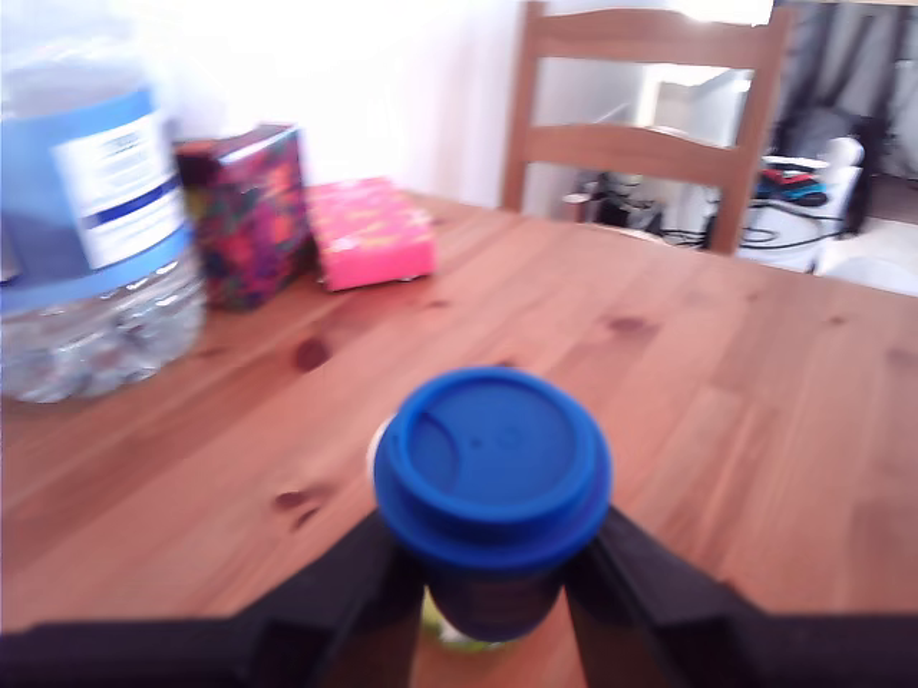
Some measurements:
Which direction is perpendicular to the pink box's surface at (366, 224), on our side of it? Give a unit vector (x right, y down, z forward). (-0.03, -0.83, -0.55)
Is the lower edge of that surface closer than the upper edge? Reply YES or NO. YES
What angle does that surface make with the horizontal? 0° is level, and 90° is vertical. 1°.
